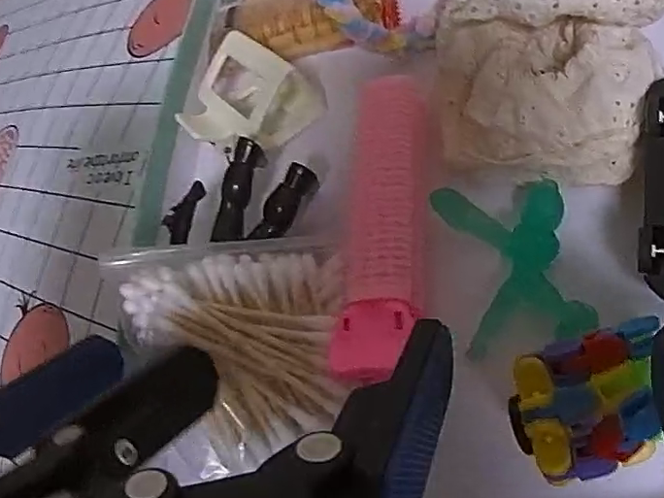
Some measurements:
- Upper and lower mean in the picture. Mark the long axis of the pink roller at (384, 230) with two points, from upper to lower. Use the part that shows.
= (398, 75) and (377, 384)
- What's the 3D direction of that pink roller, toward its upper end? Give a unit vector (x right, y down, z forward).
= [0.10, -0.92, 0.38]
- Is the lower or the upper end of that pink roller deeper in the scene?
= the upper end
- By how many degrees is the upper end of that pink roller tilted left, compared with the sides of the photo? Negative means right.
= -4
